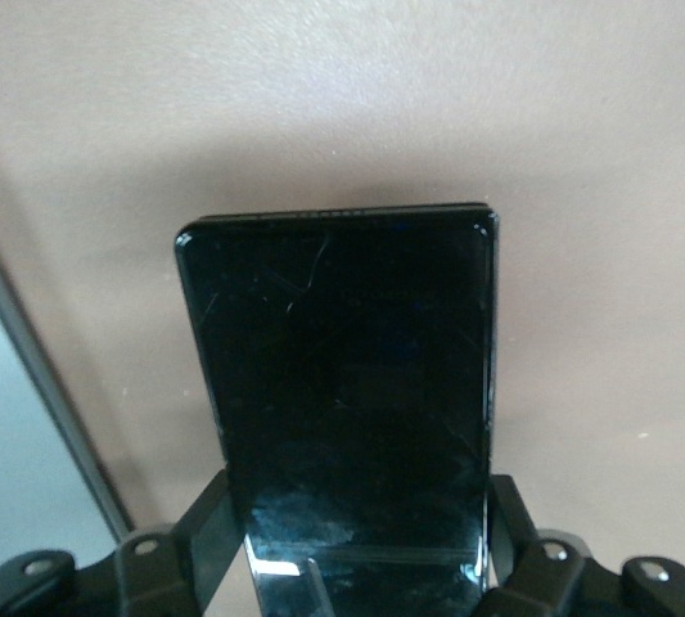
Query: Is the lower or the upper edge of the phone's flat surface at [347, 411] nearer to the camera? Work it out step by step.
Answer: Normal (right, down, forward): [-0.14, 0.35, -0.93]
Result: The upper edge
